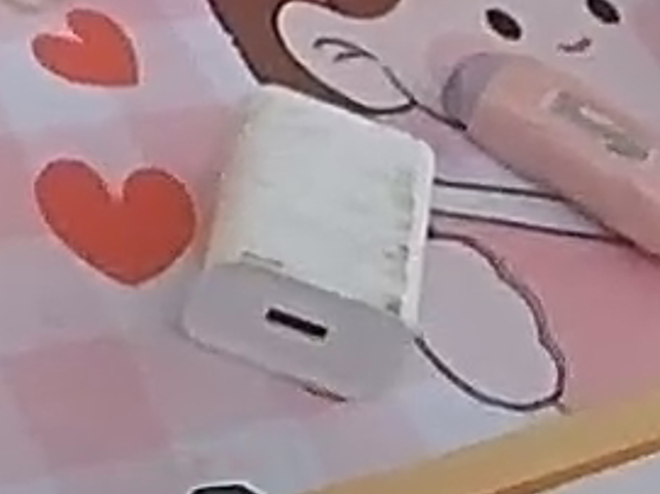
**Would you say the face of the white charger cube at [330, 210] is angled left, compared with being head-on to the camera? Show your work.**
Normal (right, down, forward): (0.34, -0.63, -0.70)
Result: no

